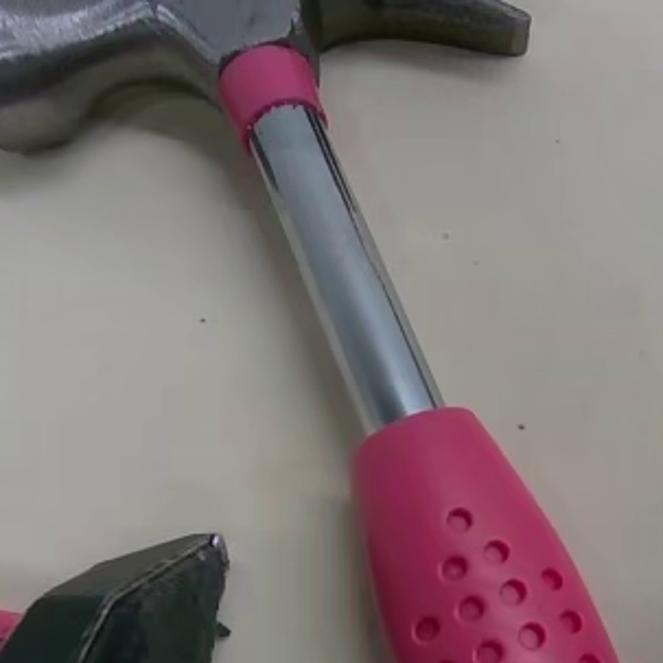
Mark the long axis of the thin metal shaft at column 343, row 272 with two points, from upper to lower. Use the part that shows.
column 276, row 108 and column 404, row 419
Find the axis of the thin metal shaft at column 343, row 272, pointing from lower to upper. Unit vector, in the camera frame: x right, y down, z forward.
[-0.33, -0.84, 0.44]
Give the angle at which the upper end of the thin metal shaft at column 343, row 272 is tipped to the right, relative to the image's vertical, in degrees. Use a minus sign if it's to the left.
-22
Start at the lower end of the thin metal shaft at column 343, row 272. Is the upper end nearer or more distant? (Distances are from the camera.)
More distant
